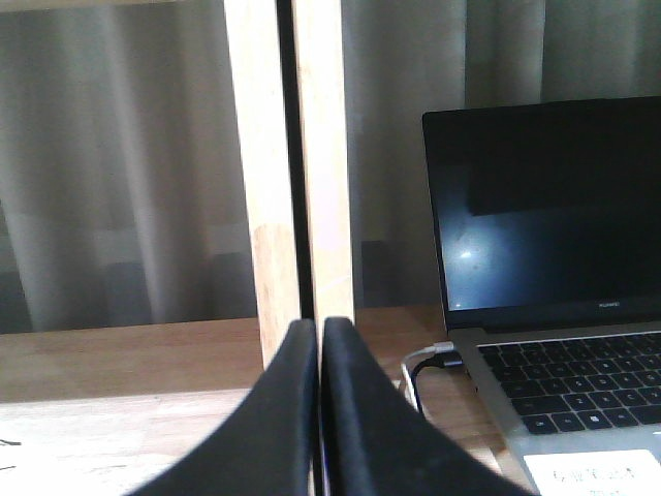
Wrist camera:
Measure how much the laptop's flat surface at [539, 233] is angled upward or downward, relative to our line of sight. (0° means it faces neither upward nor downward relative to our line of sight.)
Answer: Up by 10 degrees
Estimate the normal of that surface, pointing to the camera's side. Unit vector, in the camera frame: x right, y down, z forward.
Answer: x=0.03, y=-0.12, z=-0.99
